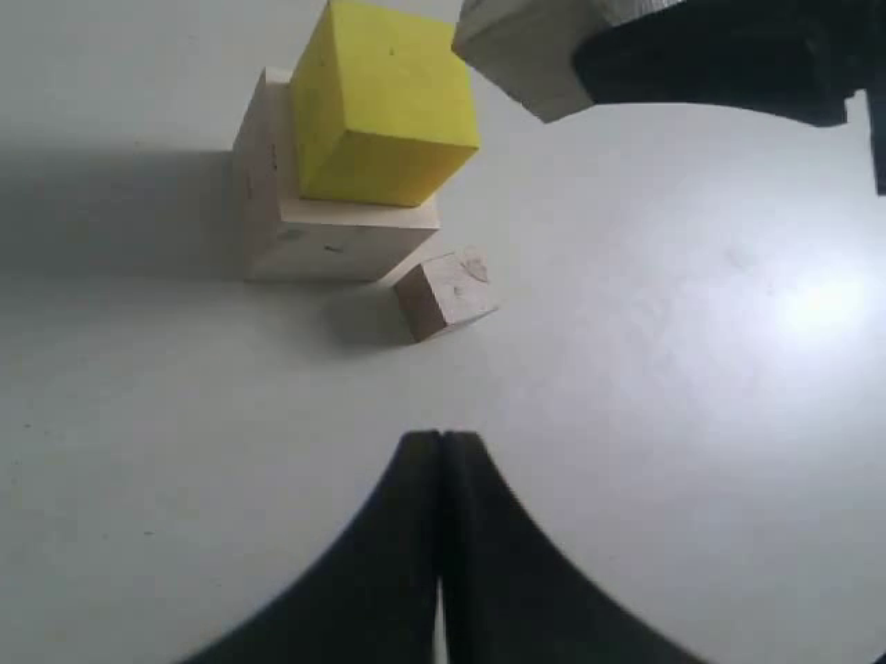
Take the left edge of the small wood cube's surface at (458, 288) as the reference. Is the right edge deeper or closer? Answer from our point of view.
Deeper.

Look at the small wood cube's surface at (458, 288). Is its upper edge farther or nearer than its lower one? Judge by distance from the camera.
Farther.

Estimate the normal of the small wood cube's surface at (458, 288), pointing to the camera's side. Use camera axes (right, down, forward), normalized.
(0.45, -0.27, -0.85)

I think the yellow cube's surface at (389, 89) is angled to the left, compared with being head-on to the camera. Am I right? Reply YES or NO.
NO

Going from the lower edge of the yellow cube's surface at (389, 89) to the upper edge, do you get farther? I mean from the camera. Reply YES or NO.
YES

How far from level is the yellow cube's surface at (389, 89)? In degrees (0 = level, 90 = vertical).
1 deg.

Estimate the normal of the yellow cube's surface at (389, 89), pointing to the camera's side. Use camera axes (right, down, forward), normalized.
(0.45, -0.27, -0.85)

